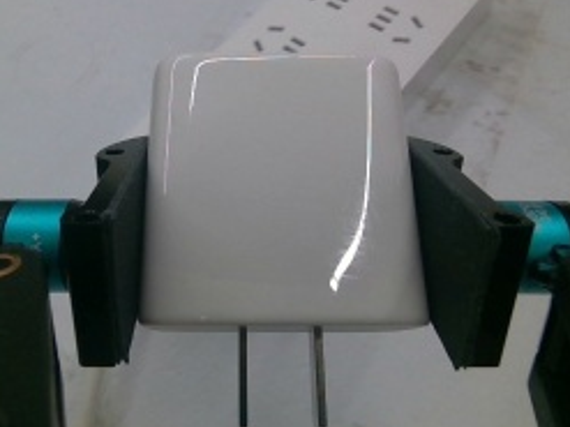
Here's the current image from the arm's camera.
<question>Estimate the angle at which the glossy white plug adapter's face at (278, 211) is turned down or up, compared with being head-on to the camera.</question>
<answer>up by 11 degrees</answer>
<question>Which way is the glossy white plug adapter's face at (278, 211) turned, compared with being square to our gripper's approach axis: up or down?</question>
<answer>up</answer>
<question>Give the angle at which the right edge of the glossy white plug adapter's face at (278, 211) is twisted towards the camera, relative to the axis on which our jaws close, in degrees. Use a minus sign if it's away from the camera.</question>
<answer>6</answer>
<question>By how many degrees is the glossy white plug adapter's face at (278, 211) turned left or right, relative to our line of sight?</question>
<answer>0 degrees</answer>
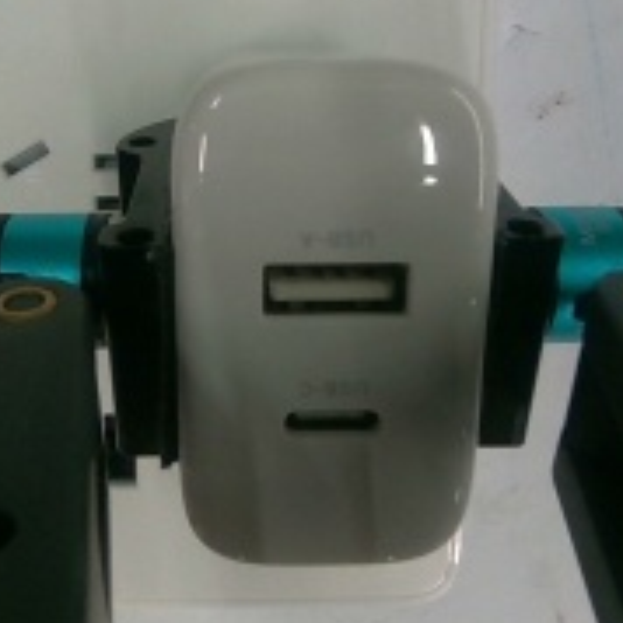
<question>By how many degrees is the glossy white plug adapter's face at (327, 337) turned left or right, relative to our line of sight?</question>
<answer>right by 6 degrees</answer>
